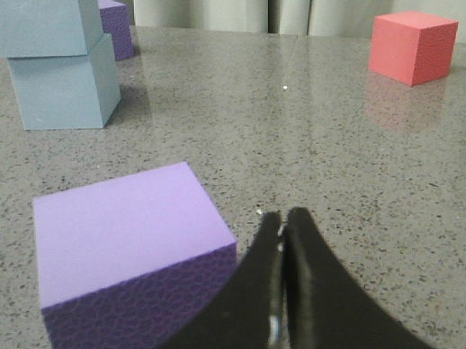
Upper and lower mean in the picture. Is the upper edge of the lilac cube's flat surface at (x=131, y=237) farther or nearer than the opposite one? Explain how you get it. Normal (right, down, forward): x=-0.03, y=-0.84, z=-0.54
Result: farther
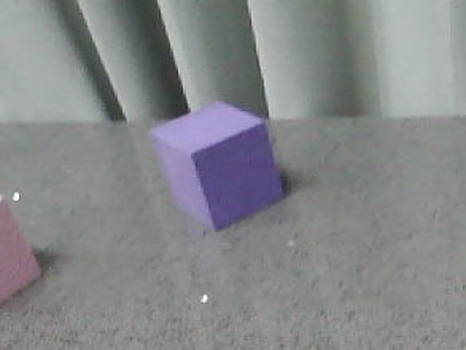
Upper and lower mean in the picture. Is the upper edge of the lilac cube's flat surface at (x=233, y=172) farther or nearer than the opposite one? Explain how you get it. Normal (right, down, forward): x=0.51, y=0.25, z=-0.82
Result: nearer
